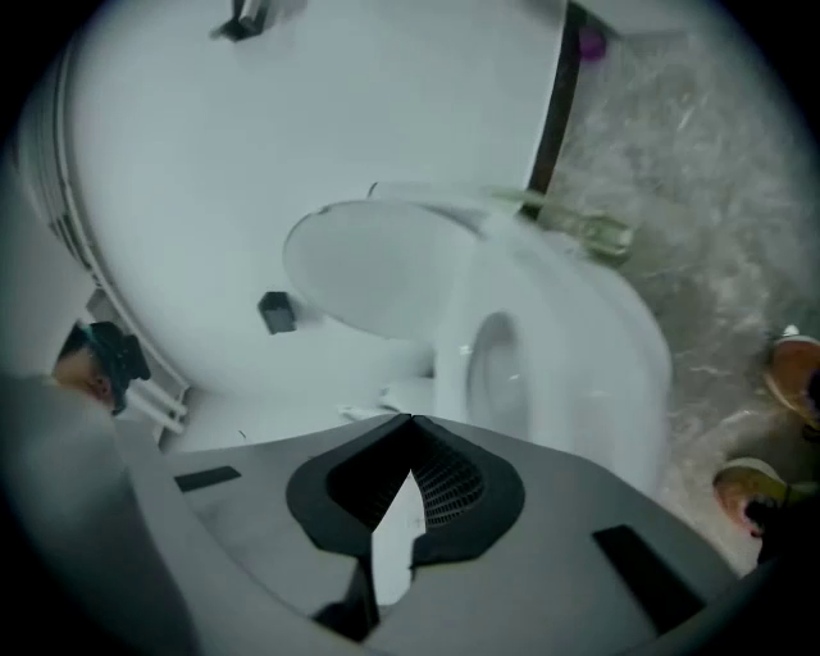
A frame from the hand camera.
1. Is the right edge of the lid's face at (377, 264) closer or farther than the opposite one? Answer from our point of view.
closer
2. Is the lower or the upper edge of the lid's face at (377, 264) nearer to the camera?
the upper edge
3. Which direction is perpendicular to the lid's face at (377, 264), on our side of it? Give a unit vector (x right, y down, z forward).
[-0.18, 0.70, -0.69]
